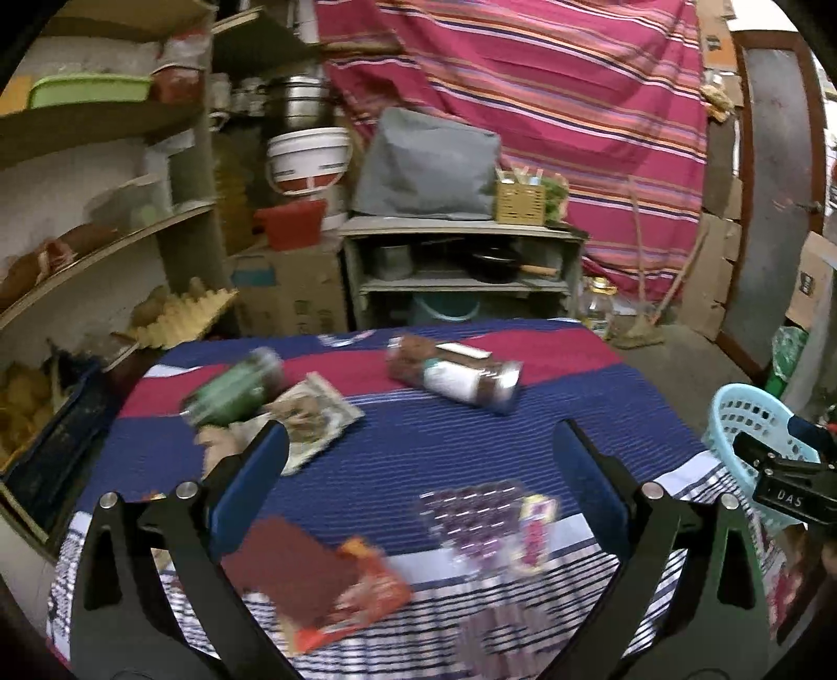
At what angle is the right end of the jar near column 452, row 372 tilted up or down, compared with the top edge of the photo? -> 17° down.
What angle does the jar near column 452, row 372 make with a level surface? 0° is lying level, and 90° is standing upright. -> 1°.
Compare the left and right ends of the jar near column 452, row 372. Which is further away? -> The left end.
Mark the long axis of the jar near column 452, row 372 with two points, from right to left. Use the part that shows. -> column 518, row 393 and column 386, row 351
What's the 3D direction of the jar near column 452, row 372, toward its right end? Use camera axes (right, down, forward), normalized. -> x=0.85, y=0.24, z=-0.47
